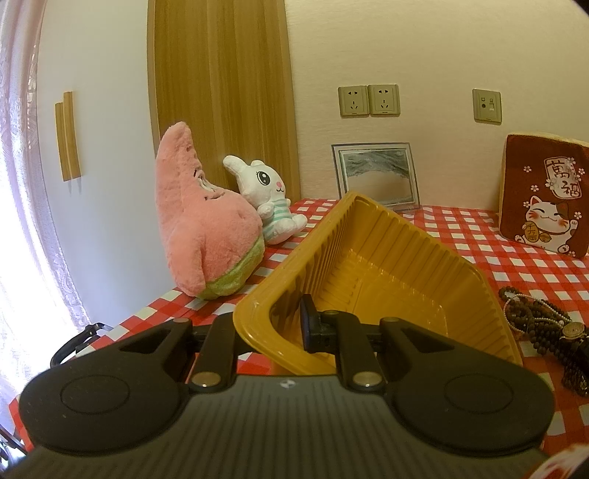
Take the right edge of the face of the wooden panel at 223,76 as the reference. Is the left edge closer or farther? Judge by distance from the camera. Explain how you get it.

Normal (right, down, forward): (0.91, 0.09, -0.40)
Result: Closer

